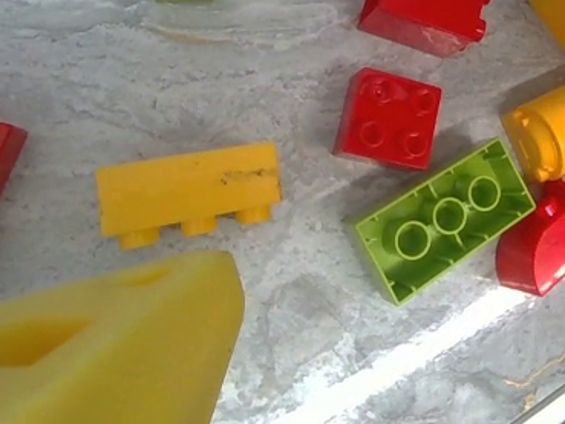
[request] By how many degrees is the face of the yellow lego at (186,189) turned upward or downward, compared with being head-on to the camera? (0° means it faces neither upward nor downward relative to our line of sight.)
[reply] 1 degree down
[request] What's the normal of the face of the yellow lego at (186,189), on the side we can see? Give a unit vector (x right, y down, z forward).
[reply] [0.12, 0.05, -0.99]
